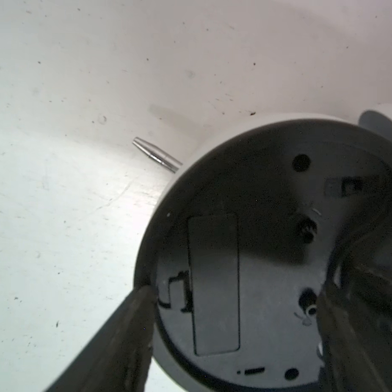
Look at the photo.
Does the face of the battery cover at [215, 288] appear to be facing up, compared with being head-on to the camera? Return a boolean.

false

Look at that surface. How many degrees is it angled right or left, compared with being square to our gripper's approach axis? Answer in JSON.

{"direction": "right", "degrees": 5}

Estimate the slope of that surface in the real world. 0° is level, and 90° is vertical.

4°

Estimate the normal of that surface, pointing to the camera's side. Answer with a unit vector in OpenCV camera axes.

[-0.05, 0.40, -0.92]

